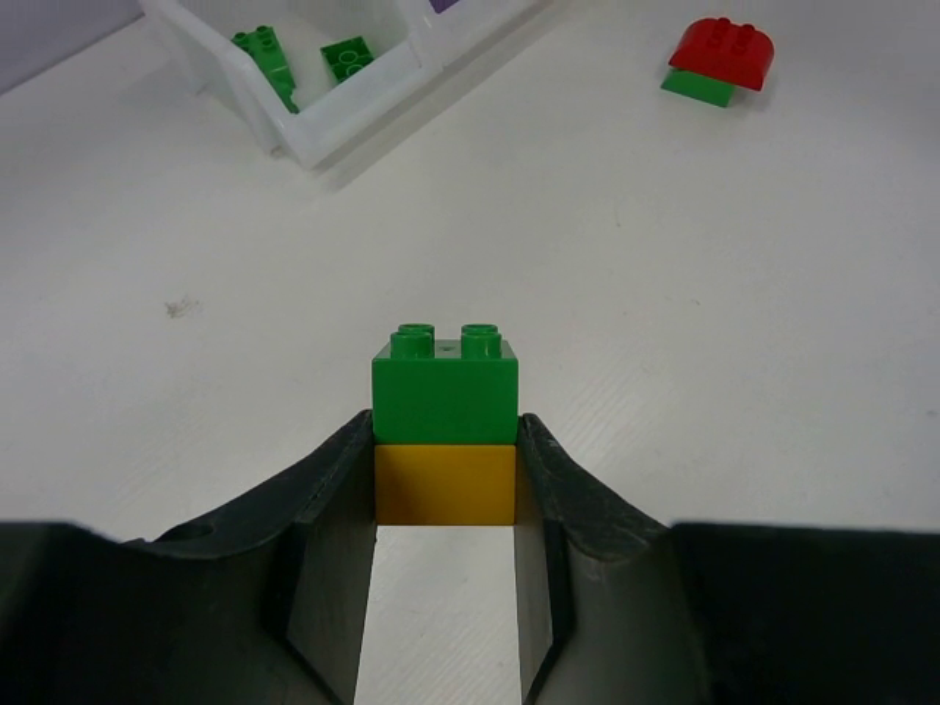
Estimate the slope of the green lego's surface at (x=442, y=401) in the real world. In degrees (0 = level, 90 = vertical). 35°
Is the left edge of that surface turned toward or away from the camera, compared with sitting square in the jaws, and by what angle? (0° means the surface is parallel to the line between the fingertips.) 0°
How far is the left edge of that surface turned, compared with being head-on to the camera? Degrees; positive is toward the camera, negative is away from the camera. -3
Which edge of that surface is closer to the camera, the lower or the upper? upper
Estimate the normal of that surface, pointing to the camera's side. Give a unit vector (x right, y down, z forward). x=0.00, y=0.15, z=-0.99
